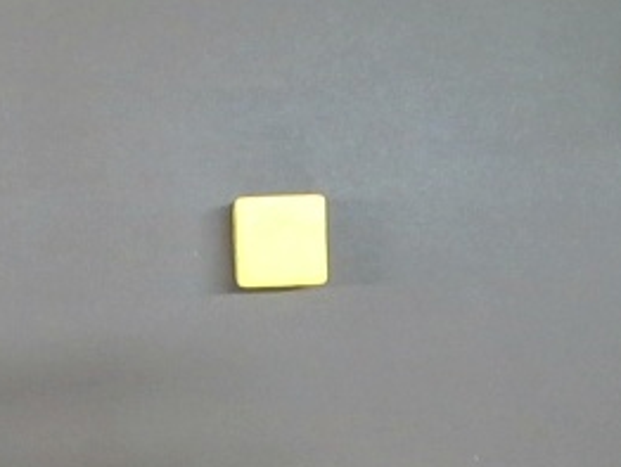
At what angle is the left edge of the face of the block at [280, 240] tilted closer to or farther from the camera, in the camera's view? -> Closer by 1°.
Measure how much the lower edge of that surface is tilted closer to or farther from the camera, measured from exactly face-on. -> Closer by 3°.
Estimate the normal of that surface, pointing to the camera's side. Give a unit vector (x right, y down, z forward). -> [0.05, -0.05, -1.00]
